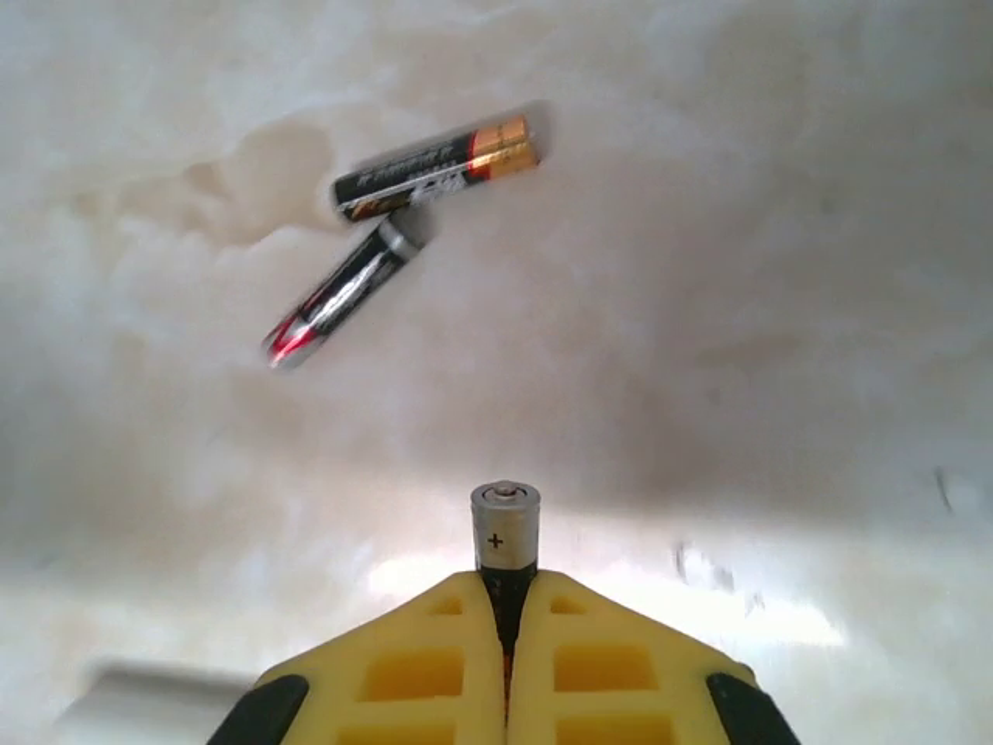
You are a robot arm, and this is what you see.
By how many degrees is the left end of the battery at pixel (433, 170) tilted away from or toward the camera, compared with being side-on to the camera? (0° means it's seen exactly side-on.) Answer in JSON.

{"direction": "away", "degrees": 18}

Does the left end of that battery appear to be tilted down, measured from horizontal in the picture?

yes

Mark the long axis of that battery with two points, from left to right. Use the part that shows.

(333, 203) and (533, 138)

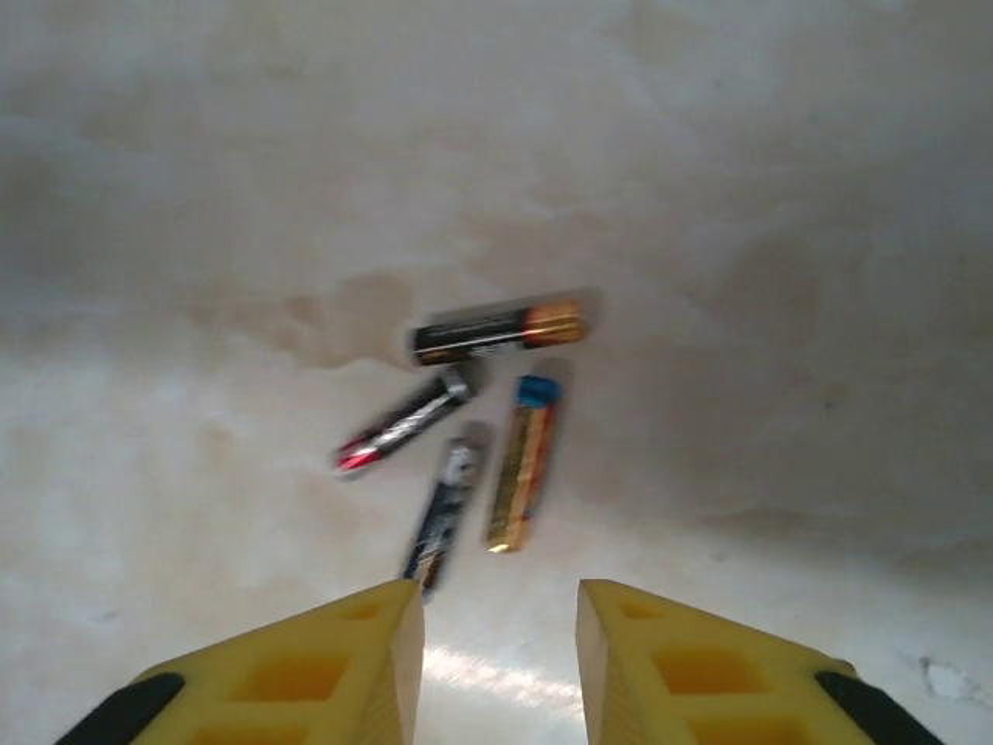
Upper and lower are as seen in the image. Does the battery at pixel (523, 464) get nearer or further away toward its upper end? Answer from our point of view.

nearer

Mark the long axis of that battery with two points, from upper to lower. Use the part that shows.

(543, 377) and (503, 554)

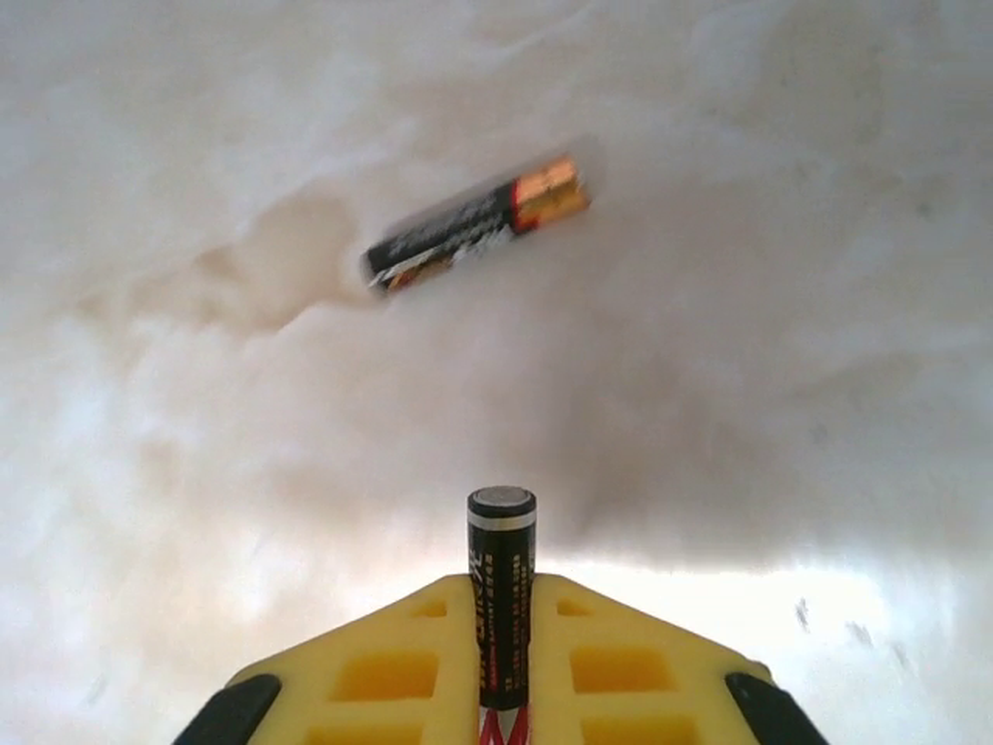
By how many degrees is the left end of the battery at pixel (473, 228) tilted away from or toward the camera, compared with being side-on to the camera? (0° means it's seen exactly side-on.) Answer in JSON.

{"direction": "away", "degrees": 14}

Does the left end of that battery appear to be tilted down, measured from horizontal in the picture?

yes

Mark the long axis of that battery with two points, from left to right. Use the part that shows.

(367, 279) and (581, 176)

